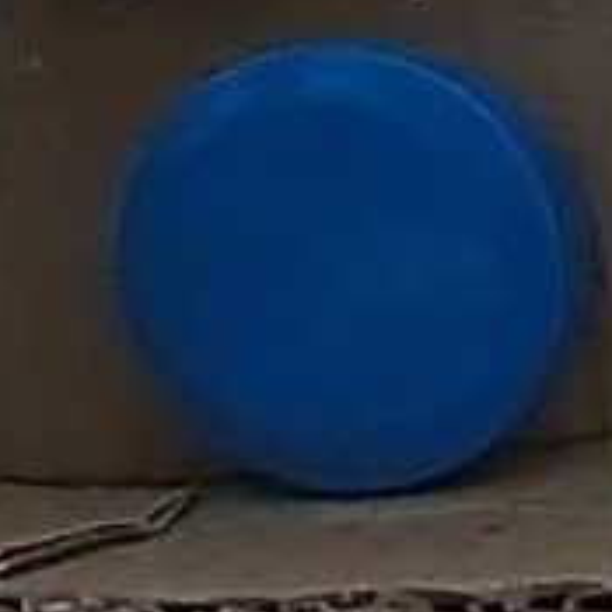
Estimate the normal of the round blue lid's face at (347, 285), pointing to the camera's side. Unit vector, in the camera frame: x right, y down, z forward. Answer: [-0.32, 0.12, -0.94]
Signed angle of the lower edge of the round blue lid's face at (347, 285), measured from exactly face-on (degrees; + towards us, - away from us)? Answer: -7
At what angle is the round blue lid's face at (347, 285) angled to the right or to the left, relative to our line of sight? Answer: to the left by 18°
